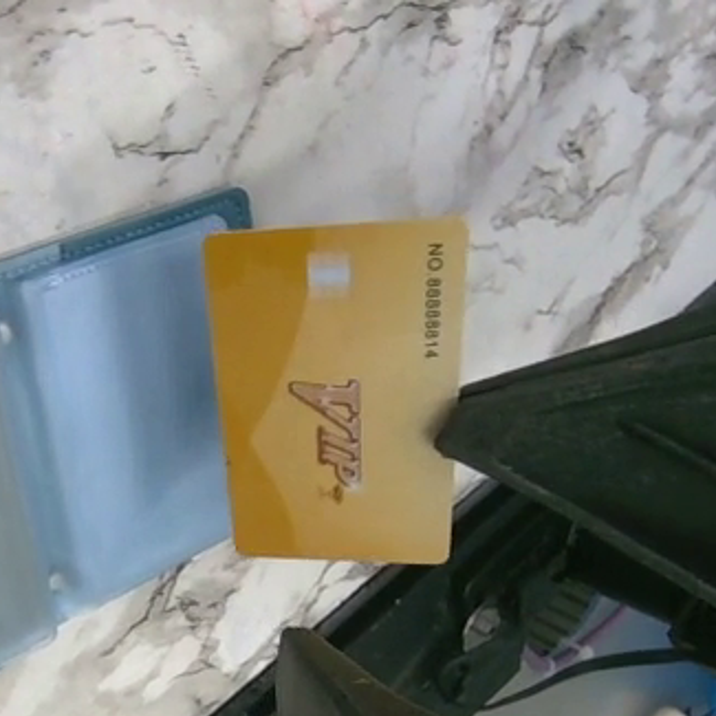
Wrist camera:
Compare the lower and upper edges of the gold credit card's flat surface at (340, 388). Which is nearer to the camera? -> upper
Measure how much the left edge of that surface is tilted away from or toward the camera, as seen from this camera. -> 3 deg away
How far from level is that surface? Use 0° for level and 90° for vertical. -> 52 deg
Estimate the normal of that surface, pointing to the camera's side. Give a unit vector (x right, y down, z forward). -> [-0.04, 0.34, -0.94]
